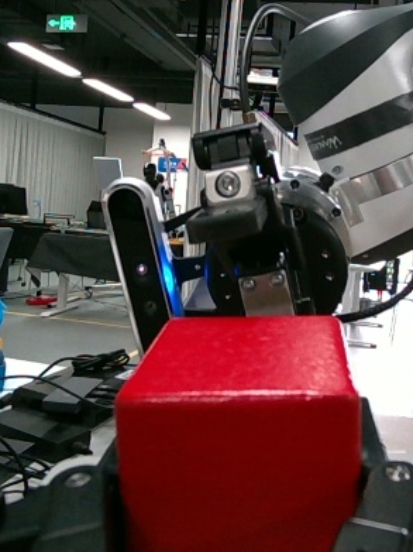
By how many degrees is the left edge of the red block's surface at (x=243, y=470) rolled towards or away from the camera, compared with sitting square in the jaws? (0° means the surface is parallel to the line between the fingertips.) 0 degrees
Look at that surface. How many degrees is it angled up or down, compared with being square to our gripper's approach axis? up by 4 degrees
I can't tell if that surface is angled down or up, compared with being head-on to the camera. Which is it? down
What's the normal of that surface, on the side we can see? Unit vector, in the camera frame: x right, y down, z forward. [-0.15, 0.12, -0.98]
